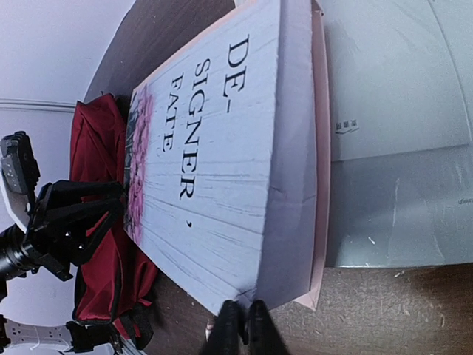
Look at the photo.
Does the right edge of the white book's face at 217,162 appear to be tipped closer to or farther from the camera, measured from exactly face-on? closer to the camera
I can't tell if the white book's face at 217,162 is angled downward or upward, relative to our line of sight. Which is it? upward
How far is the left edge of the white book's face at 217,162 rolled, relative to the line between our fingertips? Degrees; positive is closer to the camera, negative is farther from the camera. -49
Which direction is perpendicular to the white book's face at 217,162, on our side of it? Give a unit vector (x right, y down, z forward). [-0.77, -0.07, -0.63]
